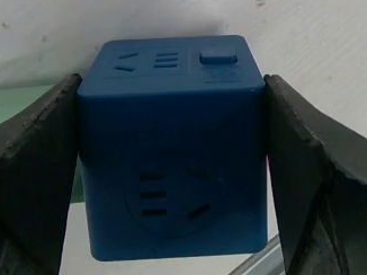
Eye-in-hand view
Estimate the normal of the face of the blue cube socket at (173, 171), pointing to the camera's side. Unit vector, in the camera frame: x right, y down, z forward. x=0.00, y=0.45, z=-0.89
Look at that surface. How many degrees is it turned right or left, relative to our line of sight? Left by 1°
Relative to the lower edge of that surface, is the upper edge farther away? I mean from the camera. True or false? False
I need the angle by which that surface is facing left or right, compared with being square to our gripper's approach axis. Right by 2°
